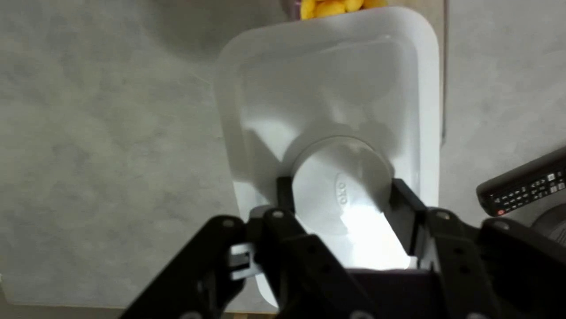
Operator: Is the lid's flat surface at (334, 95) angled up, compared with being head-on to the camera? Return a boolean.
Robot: False
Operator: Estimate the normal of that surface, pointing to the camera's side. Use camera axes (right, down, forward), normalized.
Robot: (0.05, 0.36, -0.93)
